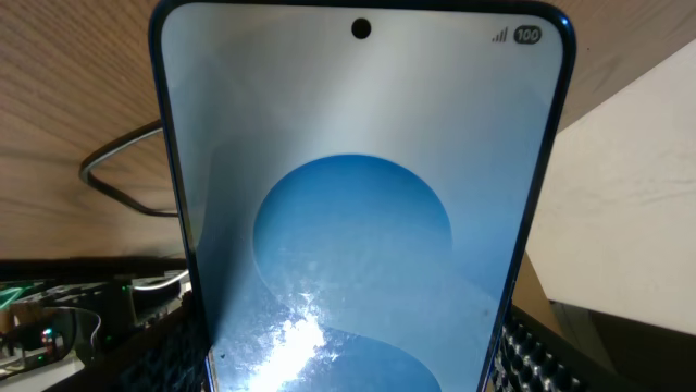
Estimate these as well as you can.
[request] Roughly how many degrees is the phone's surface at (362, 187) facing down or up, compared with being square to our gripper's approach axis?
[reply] up by 4°
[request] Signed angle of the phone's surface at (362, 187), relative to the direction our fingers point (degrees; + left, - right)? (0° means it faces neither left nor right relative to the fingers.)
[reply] 4
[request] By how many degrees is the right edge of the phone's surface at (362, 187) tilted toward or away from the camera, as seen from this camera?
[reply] toward the camera by 2°
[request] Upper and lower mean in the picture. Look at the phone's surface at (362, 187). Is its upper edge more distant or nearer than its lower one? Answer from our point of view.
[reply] nearer
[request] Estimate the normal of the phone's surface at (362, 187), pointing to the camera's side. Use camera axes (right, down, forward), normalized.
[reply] (-0.07, 0.38, -0.92)
